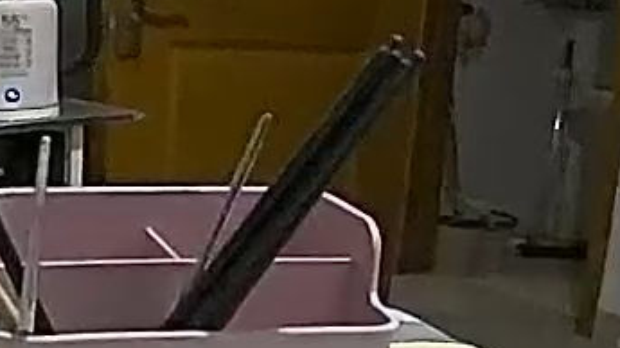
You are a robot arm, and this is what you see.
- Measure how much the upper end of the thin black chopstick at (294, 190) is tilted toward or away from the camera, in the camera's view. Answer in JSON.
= {"direction": "toward", "degrees": 10}
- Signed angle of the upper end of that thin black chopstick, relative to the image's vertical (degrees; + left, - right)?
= -38
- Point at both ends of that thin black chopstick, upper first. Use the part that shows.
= (409, 45) and (181, 337)
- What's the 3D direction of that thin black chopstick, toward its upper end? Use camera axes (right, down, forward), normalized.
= x=0.60, y=-0.78, z=-0.14
